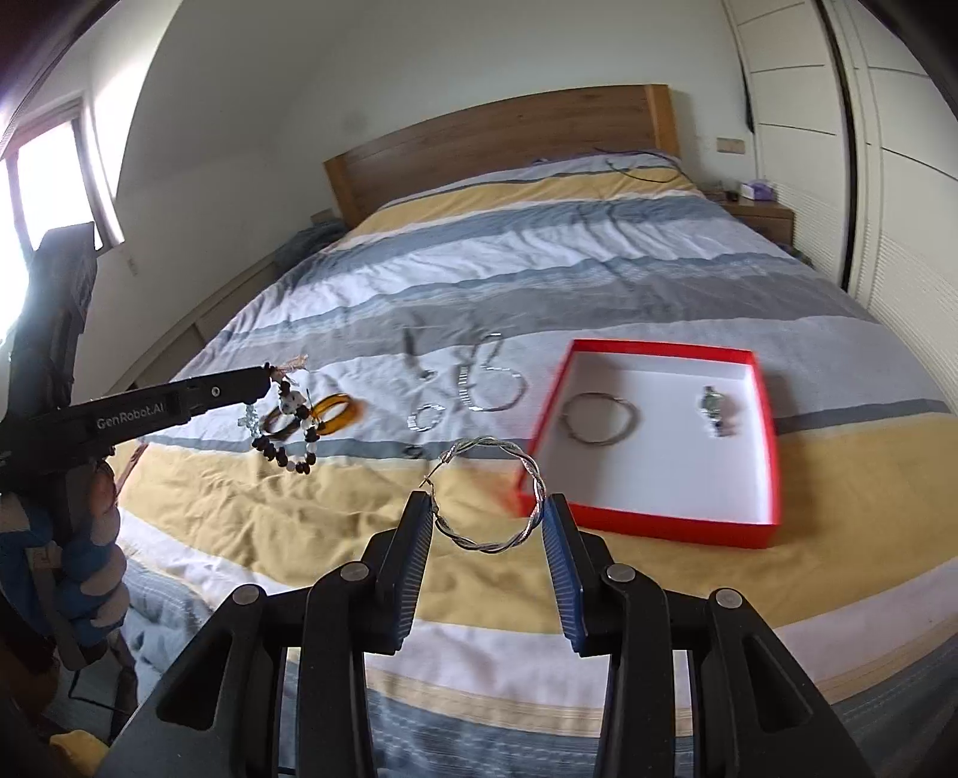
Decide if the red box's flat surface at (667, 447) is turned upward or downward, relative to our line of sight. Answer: upward
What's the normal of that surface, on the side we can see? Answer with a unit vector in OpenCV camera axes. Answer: x=-0.26, y=-0.74, z=-0.62
